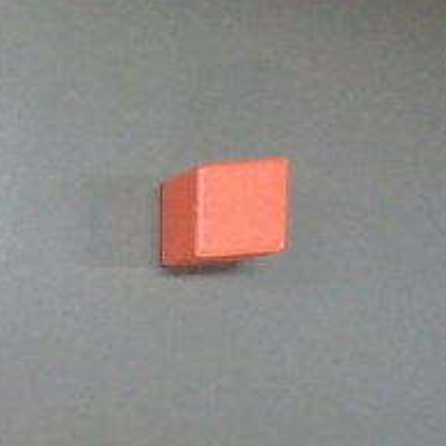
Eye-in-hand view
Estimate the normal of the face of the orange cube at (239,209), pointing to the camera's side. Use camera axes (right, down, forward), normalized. [0.40, -0.06, -0.92]
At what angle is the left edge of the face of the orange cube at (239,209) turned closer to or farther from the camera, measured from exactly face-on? closer by 24°
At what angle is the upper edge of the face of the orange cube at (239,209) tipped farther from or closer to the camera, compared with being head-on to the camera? farther by 5°
